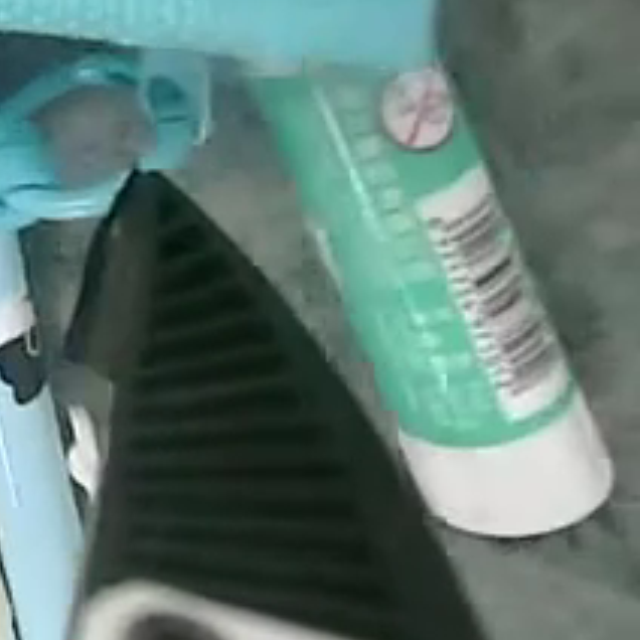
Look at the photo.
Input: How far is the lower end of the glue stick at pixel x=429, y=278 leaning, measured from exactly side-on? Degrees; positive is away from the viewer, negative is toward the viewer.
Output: 17
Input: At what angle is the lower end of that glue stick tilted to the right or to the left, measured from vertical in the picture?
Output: 21 degrees right.
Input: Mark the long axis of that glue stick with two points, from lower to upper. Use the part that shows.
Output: x=528, y=537 and x=337, y=45
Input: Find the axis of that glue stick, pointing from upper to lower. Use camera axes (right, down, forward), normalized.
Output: [0.29, 0.91, 0.30]
